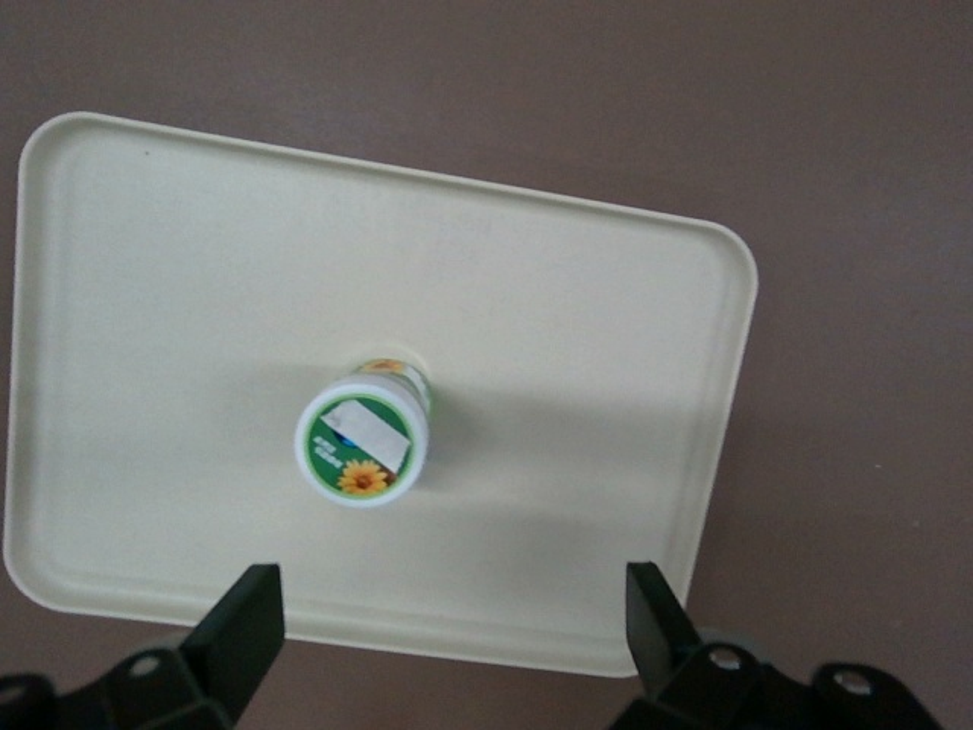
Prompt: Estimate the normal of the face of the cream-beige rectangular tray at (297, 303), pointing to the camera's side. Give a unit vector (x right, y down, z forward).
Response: (0.04, 0.15, -0.99)

